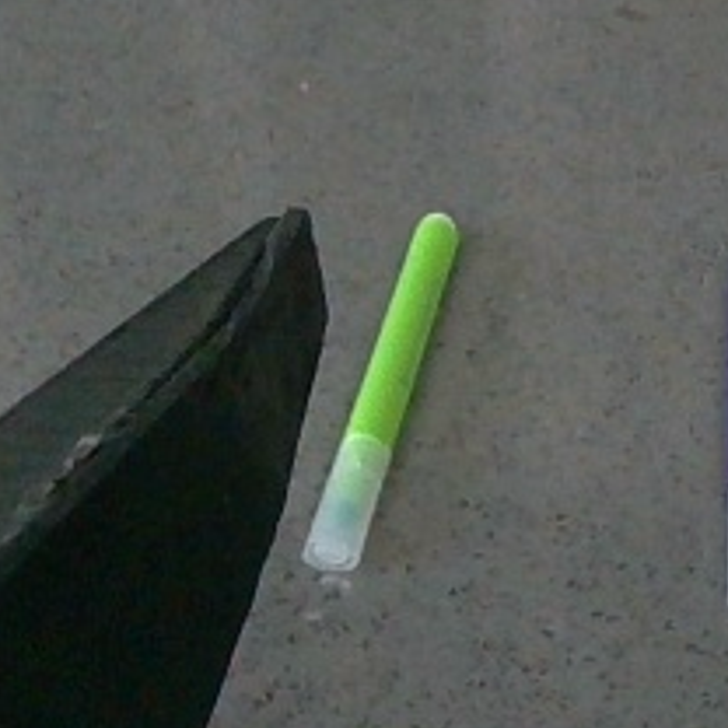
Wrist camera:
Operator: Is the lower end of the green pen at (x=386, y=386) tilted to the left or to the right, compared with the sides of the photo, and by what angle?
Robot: 18° left.
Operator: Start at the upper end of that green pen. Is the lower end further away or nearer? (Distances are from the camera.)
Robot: Nearer.
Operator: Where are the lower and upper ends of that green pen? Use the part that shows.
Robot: (x=325, y=571) and (x=443, y=215)
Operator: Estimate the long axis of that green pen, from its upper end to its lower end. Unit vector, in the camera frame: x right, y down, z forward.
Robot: (-0.24, 0.74, -0.63)
